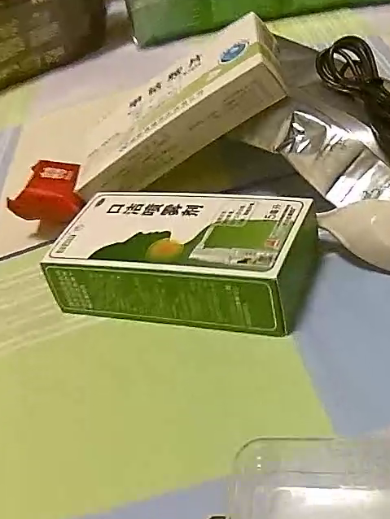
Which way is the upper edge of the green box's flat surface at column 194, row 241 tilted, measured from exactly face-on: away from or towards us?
Away

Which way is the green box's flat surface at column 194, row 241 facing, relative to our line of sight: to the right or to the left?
Left

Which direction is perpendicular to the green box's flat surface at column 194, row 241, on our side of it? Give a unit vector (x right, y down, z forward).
(-0.22, -0.77, -0.60)

